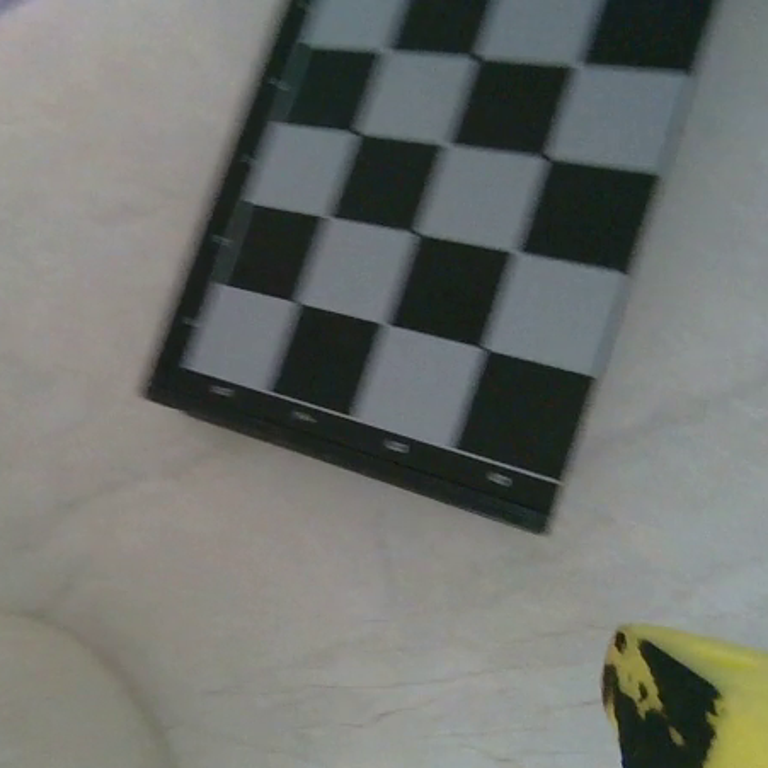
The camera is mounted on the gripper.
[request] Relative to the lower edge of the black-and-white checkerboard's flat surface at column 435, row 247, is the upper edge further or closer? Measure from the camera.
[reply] further
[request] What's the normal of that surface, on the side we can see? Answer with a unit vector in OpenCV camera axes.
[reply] [-0.19, -0.22, -0.96]
